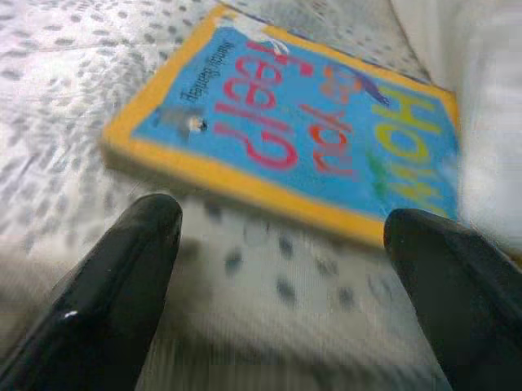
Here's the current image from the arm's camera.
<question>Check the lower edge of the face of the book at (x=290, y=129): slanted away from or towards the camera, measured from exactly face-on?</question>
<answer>towards</answer>
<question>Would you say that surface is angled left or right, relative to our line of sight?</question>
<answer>right</answer>
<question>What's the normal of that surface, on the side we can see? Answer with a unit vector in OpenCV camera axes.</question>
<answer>x=0.22, y=-0.64, z=-0.73</answer>
